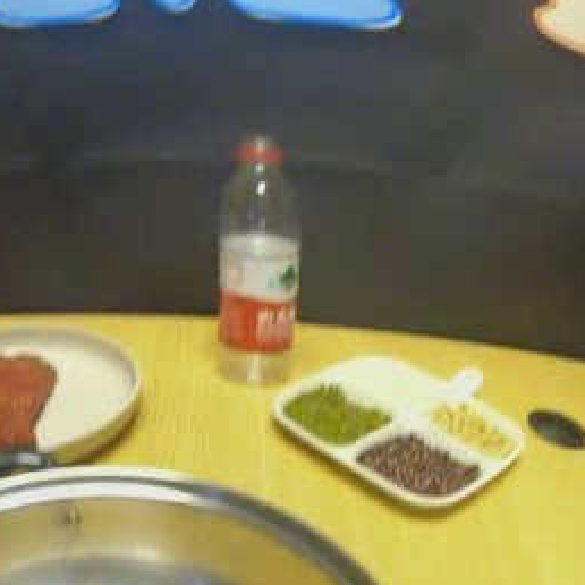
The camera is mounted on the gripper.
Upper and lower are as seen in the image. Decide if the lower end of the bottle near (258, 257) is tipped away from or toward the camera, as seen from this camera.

Away

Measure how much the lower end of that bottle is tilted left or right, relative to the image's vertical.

Left by 1 deg

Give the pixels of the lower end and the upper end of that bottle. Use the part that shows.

(252, 383) and (257, 134)

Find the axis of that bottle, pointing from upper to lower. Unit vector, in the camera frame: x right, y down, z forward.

[-0.09, 0.98, 0.19]

